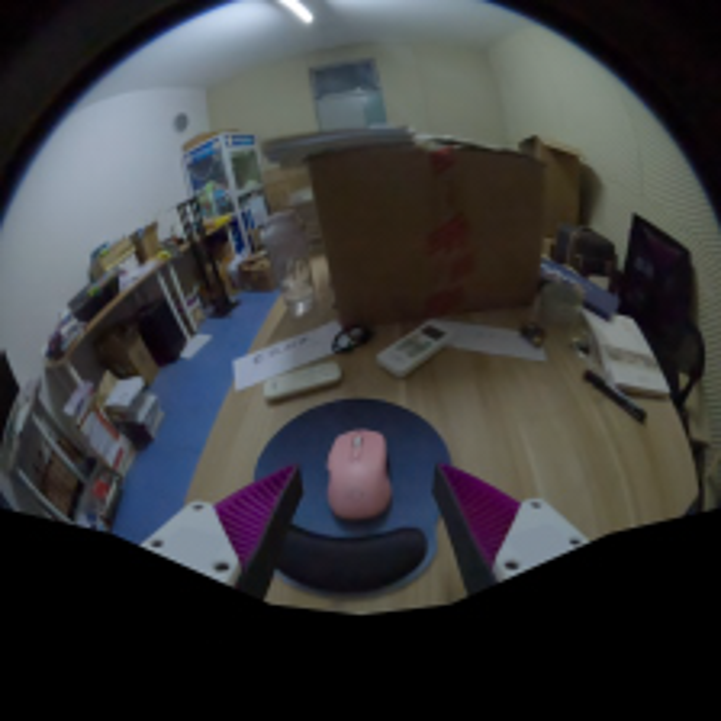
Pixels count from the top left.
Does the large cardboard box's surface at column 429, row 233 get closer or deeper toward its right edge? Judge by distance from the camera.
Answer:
deeper
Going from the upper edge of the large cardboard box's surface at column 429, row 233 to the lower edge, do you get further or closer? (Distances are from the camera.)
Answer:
further
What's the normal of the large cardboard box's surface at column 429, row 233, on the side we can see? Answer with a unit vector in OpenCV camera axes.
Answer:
[0.08, 0.63, -0.77]
